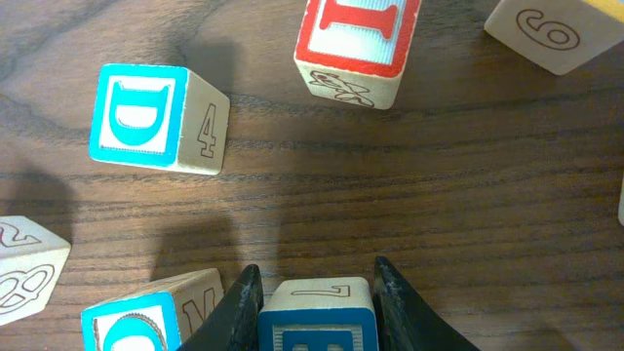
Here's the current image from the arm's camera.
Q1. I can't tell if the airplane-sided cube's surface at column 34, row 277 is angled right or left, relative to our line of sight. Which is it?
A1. Right

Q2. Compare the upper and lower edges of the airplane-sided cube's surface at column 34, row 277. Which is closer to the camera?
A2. The upper edge

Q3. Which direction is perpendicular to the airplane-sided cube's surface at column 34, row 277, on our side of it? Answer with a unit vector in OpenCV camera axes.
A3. x=0.91, y=0.38, z=-0.16

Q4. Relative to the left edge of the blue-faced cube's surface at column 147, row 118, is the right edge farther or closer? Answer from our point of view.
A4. Closer

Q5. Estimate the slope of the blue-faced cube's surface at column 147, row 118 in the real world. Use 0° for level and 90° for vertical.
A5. 0°

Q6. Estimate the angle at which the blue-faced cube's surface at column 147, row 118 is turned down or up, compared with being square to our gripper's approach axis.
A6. Up by 29°

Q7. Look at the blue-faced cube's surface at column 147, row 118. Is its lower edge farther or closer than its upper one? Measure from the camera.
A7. Closer

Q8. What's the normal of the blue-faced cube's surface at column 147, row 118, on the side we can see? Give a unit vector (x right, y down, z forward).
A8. x=-0.16, y=-0.08, z=-0.98

